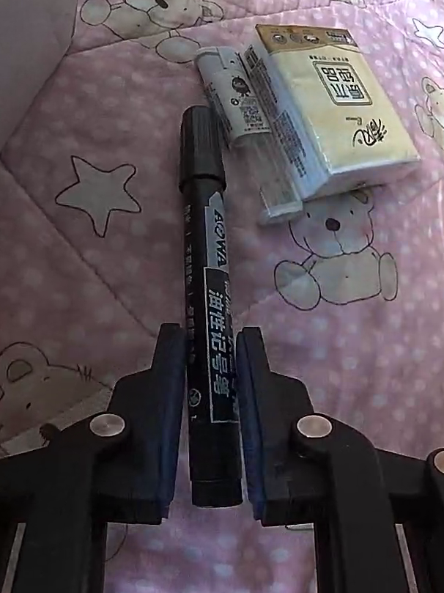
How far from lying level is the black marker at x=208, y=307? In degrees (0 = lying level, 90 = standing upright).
11 degrees
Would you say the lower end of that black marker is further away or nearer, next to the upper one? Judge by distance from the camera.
Nearer
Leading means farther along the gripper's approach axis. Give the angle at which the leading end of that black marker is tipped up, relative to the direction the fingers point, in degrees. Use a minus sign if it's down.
40
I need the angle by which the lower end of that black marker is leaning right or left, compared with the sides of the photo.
Right by 3 degrees
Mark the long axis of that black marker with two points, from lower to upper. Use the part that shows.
x=219, y=507 and x=198, y=105
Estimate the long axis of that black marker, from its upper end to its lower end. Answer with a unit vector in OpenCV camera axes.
[0.06, 0.90, -0.43]
